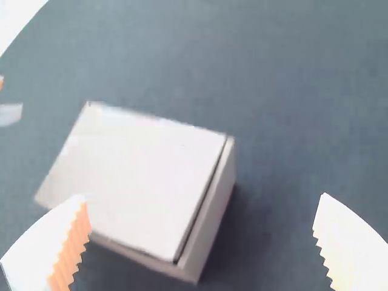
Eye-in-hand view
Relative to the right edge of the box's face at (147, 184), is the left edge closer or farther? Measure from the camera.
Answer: farther
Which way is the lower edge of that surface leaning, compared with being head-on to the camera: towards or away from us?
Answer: towards
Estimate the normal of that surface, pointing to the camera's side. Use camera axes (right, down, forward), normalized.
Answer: [-0.17, -0.52, -0.84]
